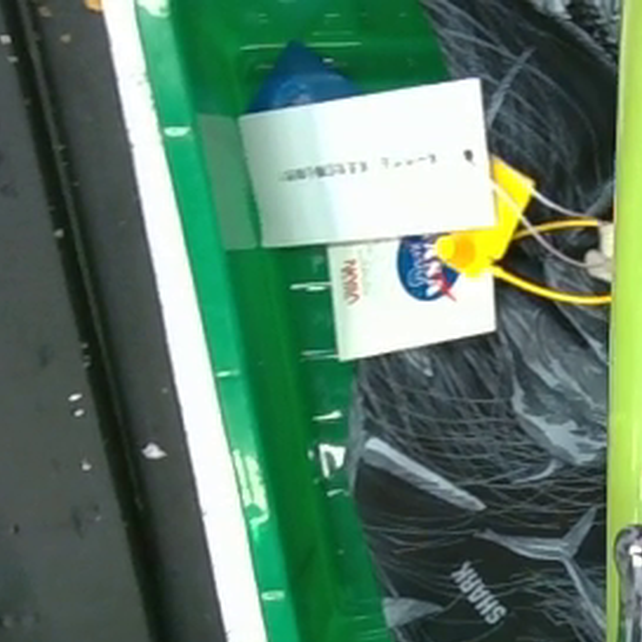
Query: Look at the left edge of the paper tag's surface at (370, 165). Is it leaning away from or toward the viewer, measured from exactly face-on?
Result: away from the viewer
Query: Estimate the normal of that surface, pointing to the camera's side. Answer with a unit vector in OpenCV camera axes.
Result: x=-0.67, y=0.13, z=-0.73
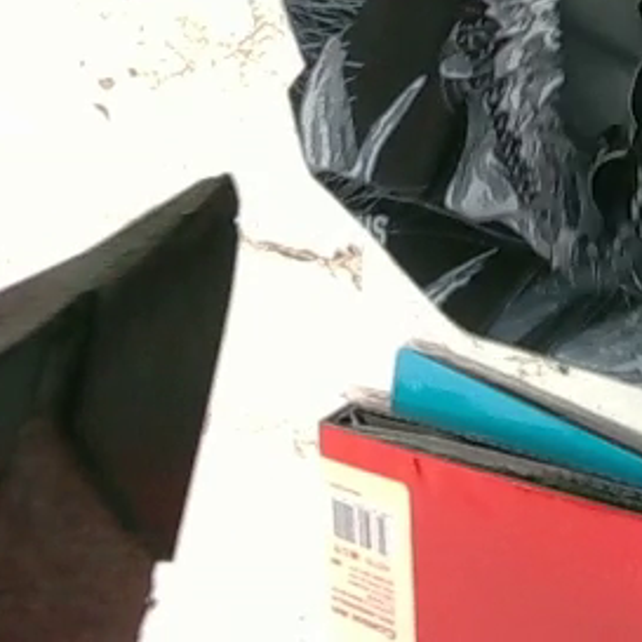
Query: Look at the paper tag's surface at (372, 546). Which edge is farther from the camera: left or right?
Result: the left edge
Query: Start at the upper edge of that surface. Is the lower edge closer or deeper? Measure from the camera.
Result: deeper
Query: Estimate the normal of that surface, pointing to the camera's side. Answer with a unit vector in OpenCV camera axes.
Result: x=-0.67, y=0.29, z=-0.69
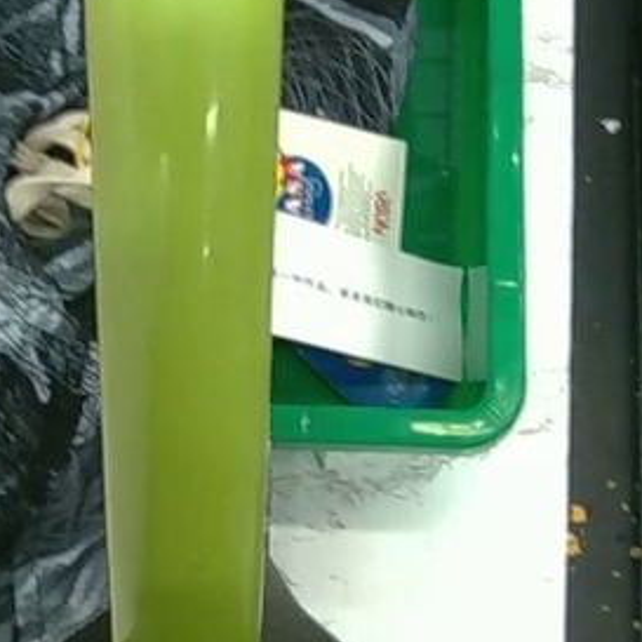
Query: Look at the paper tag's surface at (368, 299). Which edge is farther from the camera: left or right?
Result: the right edge
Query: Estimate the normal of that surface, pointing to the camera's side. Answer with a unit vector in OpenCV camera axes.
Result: x=0.54, y=-0.31, z=-0.78
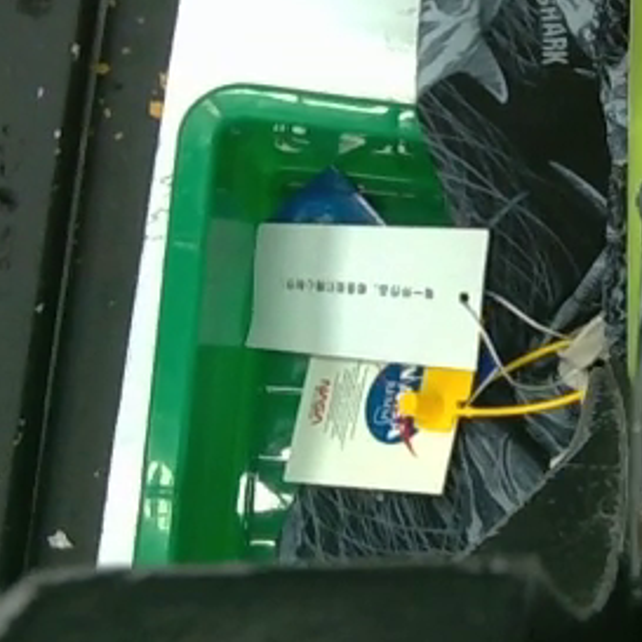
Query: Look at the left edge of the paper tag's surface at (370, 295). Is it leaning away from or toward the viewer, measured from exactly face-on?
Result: away from the viewer
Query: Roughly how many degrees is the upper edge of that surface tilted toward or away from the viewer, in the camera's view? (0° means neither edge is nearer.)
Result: 4° away from the viewer
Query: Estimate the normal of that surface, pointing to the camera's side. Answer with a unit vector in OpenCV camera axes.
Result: x=-0.69, y=-0.03, z=-0.72
